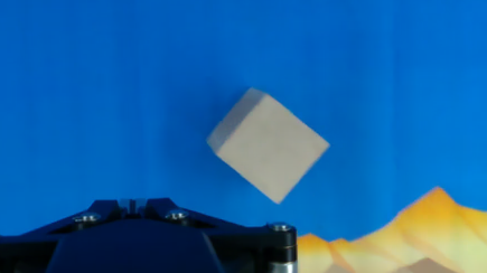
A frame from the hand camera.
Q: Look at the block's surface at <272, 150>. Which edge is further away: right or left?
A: the right edge
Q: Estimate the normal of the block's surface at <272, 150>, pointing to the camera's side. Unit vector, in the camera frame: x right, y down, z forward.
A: x=0.16, y=0.16, z=-0.97
